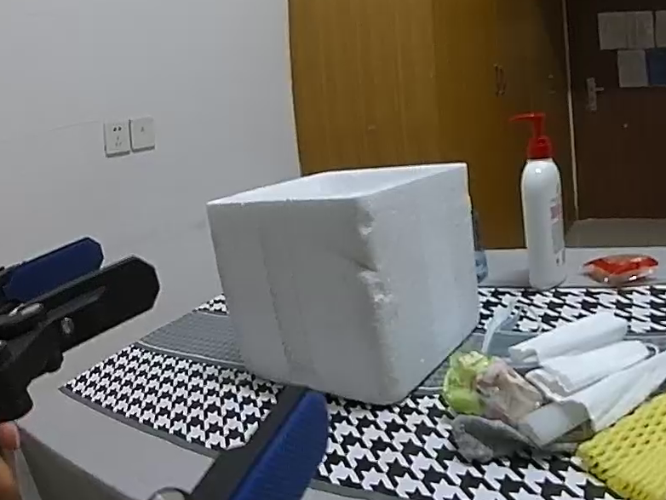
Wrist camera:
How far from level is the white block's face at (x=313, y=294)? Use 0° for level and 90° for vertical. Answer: 89°
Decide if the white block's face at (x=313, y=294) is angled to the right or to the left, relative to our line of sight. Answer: to the left
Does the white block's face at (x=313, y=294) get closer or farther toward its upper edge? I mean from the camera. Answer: closer
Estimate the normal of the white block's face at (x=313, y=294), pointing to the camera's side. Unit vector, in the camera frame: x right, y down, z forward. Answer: [-0.61, 0.27, -0.74]
